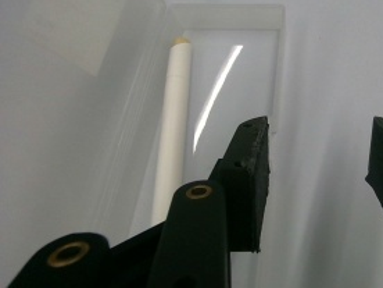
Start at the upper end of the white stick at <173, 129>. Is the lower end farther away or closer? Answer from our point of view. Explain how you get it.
Ends: lower <163, 224>; upper <182, 38>
Axis, upper to lower (right, down, forward): (-0.06, 0.94, -0.34)
Result: closer
